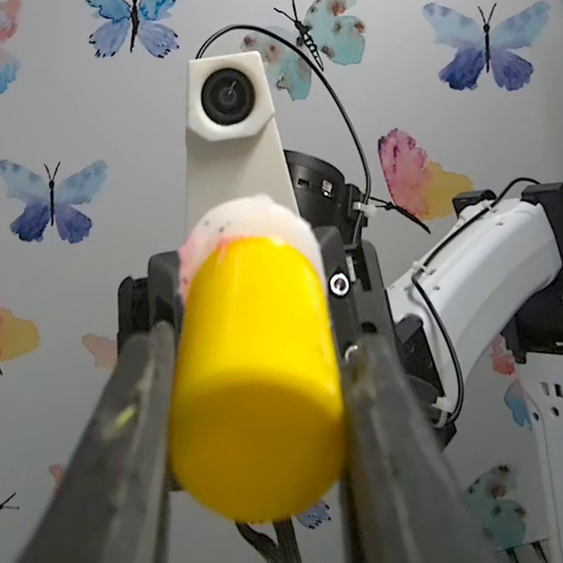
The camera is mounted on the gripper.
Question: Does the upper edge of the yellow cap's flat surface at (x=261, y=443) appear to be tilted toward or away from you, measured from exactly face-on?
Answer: Toward.

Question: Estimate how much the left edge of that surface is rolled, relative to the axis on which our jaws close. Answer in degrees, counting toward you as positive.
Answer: 3

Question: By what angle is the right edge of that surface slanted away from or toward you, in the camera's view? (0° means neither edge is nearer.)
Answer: Away by 5 degrees.

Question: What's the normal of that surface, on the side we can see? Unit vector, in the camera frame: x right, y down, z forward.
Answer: x=0.10, y=0.48, z=-0.87

